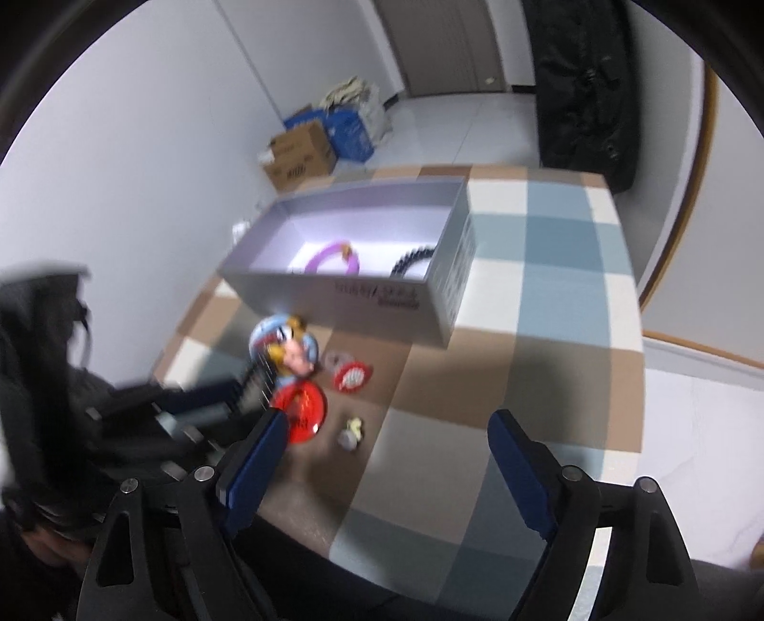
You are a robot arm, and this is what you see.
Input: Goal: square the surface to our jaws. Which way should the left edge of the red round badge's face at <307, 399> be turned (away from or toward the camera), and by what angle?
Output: Turn it 14° toward the camera
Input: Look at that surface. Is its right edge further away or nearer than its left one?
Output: Nearer
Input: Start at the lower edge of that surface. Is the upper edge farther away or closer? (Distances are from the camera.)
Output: Farther away
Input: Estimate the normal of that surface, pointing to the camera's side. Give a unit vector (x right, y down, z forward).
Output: [-0.27, -0.57, -0.78]
